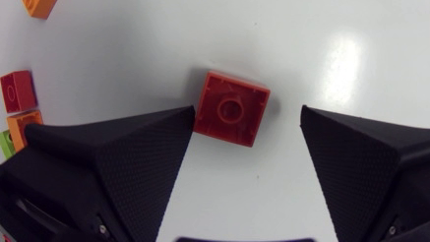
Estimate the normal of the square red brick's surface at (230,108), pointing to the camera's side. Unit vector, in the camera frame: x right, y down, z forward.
x=-0.19, y=0.29, z=-0.94
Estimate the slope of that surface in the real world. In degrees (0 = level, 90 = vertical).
5 degrees.
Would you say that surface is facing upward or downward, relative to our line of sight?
Downward.
